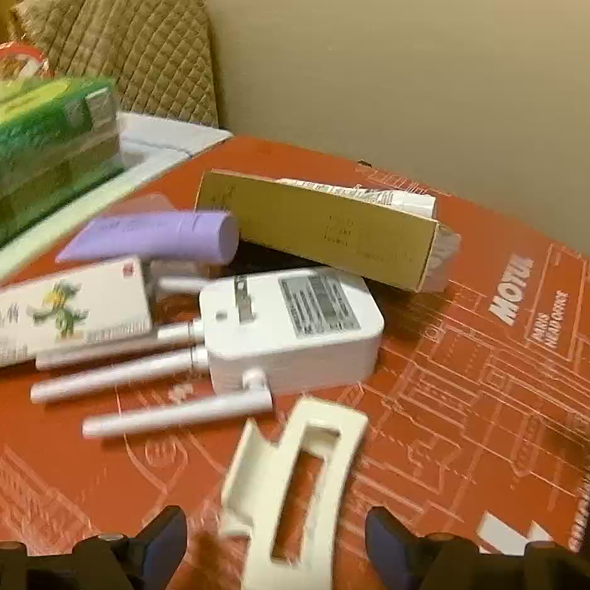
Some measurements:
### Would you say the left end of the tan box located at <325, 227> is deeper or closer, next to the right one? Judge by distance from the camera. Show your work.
Ends: left <198, 190>; right <449, 272>
Axis, right to left (right, down, forward): (-0.83, -0.34, 0.44)
Result: deeper

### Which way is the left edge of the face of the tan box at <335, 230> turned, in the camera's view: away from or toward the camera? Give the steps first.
Normal (right, down, forward): (-0.49, 0.09, -0.86)
Result: away

